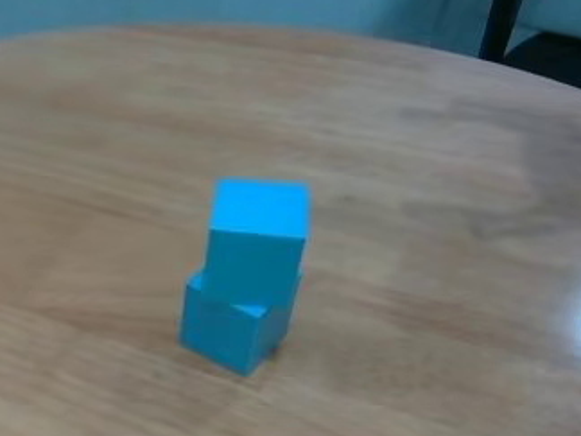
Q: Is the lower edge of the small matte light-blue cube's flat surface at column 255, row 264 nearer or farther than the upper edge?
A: farther
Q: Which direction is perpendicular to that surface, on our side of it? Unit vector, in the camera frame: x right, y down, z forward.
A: [-0.02, 0.56, -0.83]
